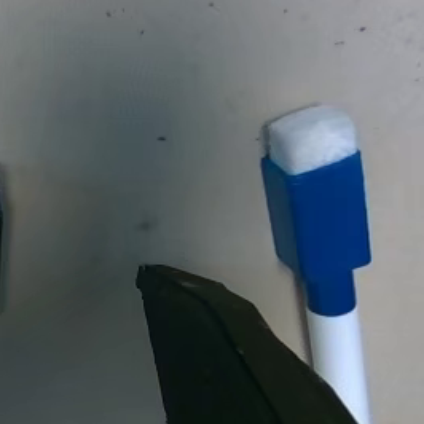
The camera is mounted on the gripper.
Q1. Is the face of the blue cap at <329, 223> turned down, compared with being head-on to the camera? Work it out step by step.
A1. Normal (right, down, forward): (0.31, 0.44, -0.84)
Result: yes

